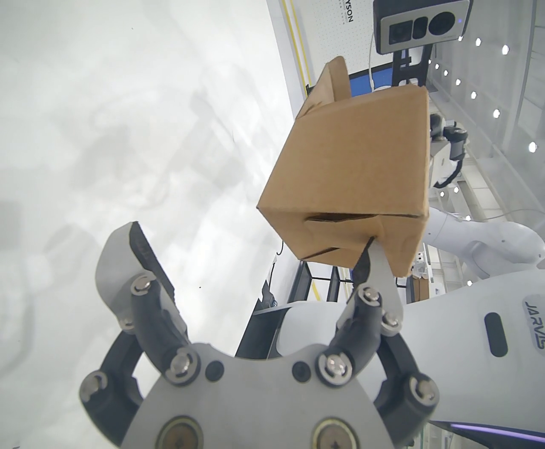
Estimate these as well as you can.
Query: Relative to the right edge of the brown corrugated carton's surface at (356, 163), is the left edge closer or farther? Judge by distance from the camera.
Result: Farther.
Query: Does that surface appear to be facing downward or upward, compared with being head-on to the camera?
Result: Upward.
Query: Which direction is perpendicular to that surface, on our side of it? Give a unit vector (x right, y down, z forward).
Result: (-0.43, -0.47, -0.77)
